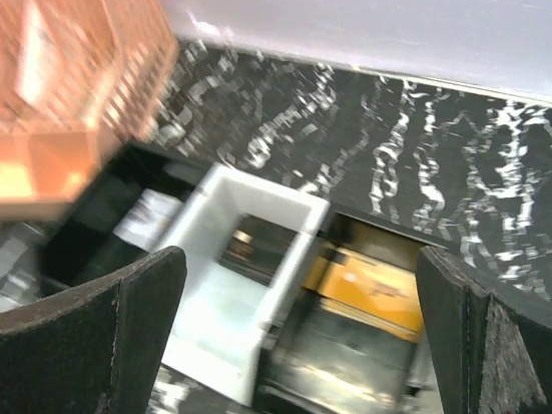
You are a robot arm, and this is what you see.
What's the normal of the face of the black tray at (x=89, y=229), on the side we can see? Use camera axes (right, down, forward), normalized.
x=0.86, y=0.29, z=-0.43
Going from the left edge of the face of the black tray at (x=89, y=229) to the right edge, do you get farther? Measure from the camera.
yes
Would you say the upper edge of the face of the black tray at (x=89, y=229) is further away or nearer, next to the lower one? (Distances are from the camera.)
nearer
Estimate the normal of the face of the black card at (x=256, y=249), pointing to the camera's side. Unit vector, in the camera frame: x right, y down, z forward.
x=-0.20, y=-0.46, z=-0.86
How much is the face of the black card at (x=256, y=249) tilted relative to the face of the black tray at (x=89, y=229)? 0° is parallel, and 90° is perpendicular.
86°
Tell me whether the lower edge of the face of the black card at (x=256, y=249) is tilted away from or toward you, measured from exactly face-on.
toward
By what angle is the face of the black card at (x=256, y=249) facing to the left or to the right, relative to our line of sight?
left by 15°
